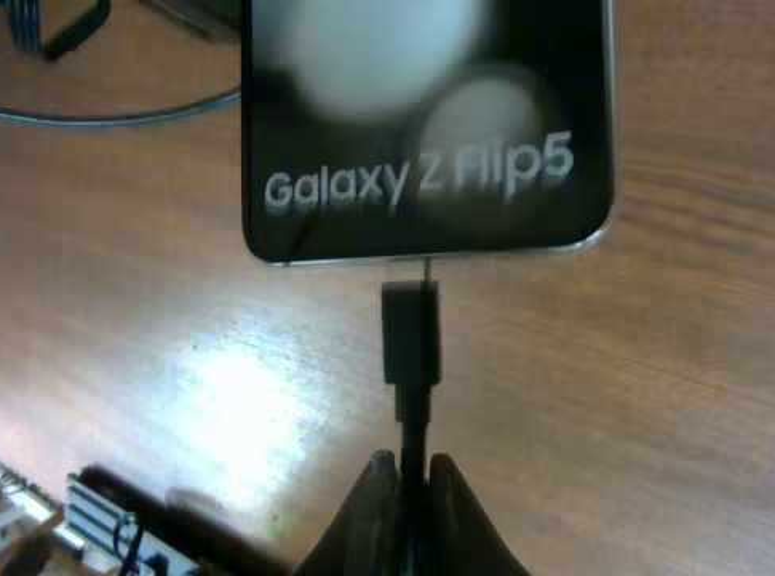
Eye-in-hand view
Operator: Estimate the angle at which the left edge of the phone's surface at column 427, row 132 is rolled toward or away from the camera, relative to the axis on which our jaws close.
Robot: 22° away from the camera.
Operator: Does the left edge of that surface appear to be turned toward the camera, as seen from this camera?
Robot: No.
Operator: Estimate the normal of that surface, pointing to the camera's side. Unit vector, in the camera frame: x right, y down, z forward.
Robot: (-0.43, 0.00, -0.90)
